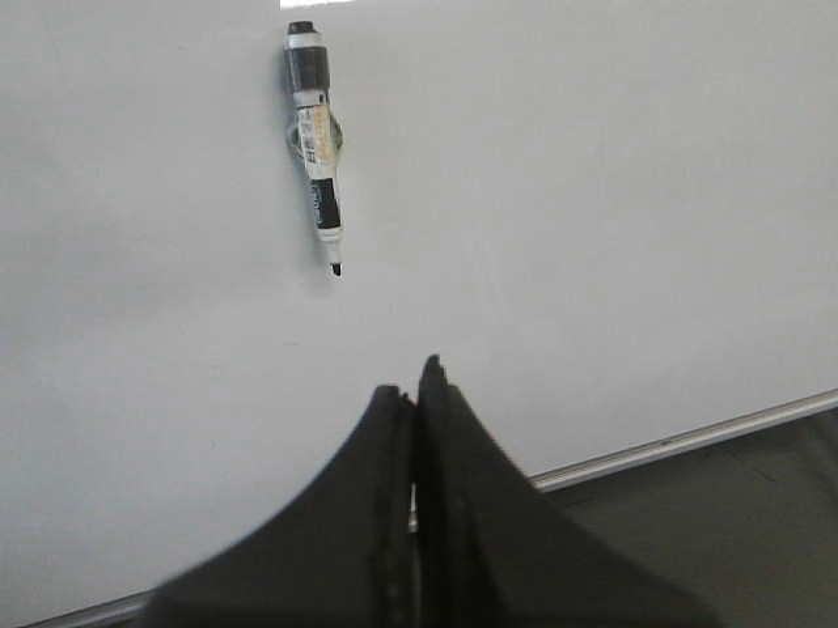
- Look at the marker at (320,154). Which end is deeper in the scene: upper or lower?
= lower
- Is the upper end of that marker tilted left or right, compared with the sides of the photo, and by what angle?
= left by 7 degrees
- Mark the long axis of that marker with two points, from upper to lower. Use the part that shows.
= (303,21) and (335,275)
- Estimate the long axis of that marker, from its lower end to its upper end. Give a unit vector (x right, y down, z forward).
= x=-0.07, y=-0.92, z=-0.39
